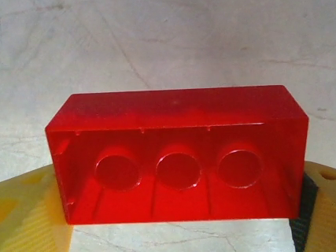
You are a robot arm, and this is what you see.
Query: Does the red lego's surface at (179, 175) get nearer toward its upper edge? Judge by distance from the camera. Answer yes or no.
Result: Yes.
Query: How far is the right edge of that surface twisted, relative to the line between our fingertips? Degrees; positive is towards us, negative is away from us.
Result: 1
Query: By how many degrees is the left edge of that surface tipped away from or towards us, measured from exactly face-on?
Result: Away from us by 1°.
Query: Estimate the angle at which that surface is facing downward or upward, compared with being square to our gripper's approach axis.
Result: Upward by 9°.
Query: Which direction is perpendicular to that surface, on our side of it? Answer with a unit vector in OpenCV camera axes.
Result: x=-0.04, y=0.47, z=-0.88
